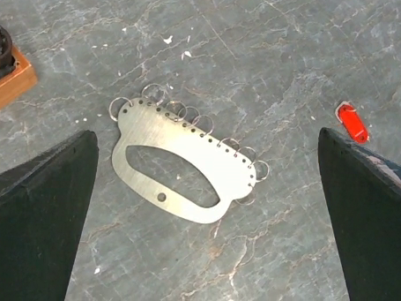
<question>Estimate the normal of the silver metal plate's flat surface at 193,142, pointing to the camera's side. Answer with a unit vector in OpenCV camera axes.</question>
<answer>x=0.23, y=-0.07, z=-0.97</answer>
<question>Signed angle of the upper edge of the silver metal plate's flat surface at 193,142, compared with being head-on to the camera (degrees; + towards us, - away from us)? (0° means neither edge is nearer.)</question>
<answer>-5</answer>
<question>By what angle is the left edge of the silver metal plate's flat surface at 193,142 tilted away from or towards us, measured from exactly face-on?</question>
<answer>Towards us by 12 deg</answer>
